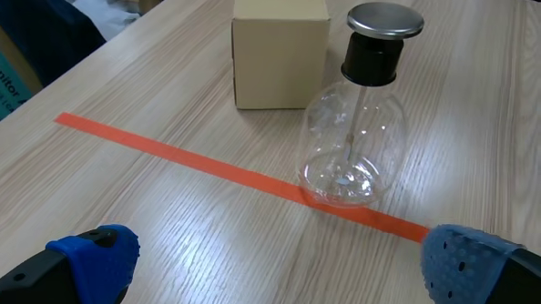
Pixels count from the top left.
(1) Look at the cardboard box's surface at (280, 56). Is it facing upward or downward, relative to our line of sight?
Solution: Down.
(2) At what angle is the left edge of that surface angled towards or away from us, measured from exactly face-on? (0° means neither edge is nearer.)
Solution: Towards by 6°.
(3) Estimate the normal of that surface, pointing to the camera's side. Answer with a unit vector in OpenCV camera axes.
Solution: x=0.08, y=0.65, z=-0.75
